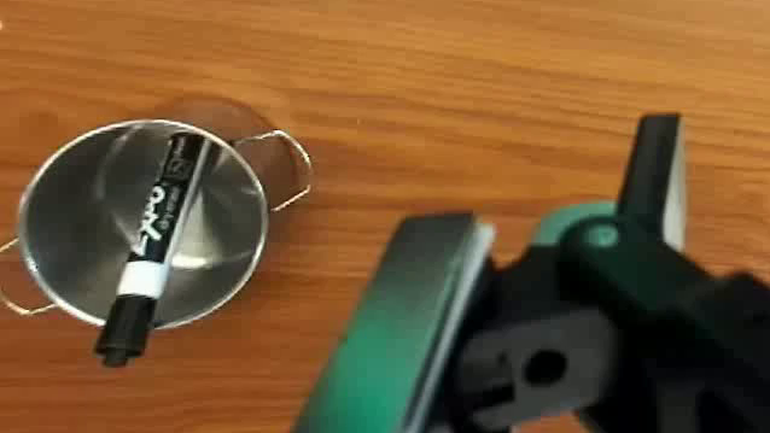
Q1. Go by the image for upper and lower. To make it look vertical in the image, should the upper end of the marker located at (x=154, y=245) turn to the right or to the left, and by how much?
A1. turn it 19 degrees to the left

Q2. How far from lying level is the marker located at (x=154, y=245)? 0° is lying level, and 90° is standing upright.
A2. 37 degrees

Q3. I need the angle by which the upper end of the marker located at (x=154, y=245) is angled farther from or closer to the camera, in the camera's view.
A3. 19 degrees farther from the camera

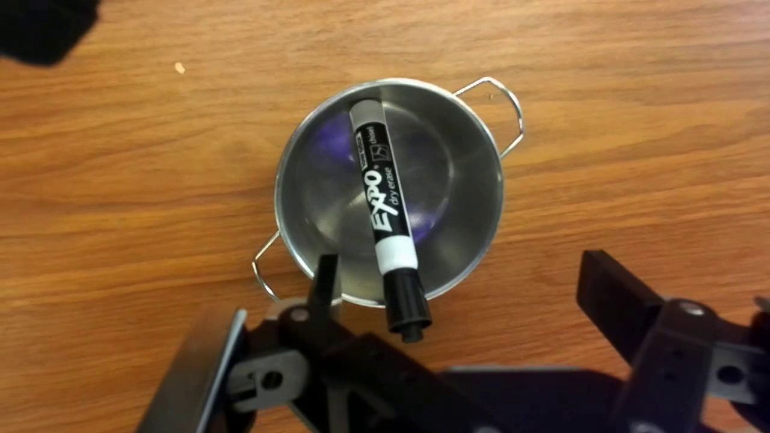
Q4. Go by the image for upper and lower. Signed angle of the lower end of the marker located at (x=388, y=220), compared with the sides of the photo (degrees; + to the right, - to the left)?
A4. 11

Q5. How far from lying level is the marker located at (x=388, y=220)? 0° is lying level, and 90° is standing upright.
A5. 39 degrees

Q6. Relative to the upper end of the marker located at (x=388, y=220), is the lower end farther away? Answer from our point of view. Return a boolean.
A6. false

